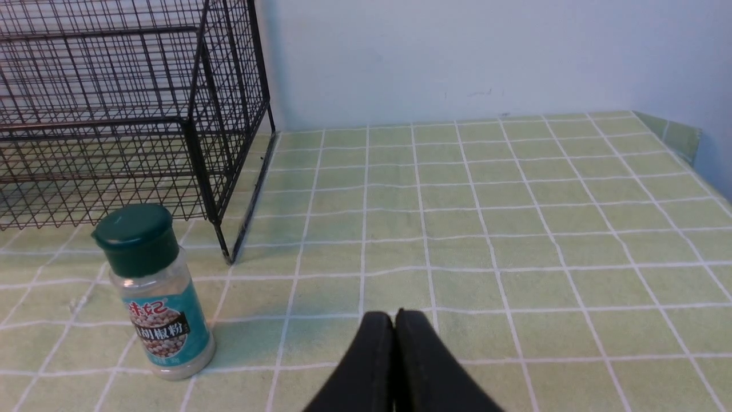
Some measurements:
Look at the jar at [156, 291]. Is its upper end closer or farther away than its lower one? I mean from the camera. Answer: closer
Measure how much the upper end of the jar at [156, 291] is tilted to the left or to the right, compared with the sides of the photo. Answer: to the left by 20°
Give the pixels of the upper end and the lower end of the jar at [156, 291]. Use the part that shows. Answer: [126, 206] and [187, 377]
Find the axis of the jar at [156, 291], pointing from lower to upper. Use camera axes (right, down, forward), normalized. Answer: (-0.05, -0.85, -0.53)
